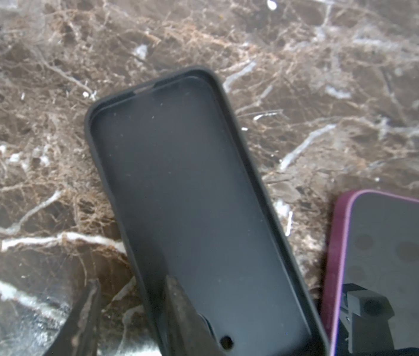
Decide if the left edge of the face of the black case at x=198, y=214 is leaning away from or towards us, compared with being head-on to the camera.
Towards.
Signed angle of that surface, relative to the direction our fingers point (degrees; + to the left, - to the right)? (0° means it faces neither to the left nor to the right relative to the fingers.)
-2
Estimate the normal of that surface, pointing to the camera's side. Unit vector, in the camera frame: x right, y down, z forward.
x=0.40, y=-0.07, z=-0.91
